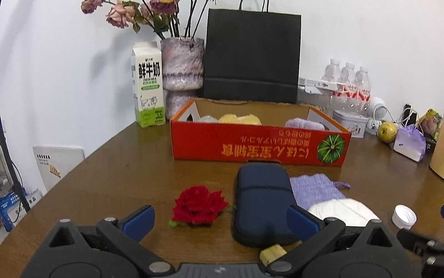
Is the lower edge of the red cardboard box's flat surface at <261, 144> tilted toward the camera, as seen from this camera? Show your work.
Normal (right, down, forward): x=-0.04, y=0.39, z=-0.92
Result: No
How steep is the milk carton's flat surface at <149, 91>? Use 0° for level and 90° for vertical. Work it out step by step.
Normal (right, down, forward): x=0.56, y=0.30, z=-0.77
Up: x=0.03, y=-0.93, z=-0.36
Result: 89°
